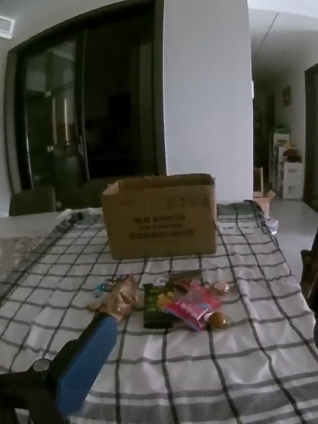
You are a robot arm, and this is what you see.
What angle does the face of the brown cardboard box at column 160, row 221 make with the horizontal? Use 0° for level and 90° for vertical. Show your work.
Normal (right, down, forward): x=-0.10, y=0.34, z=-0.93
Up: x=-0.11, y=-0.95, z=-0.29
Result: 88 degrees

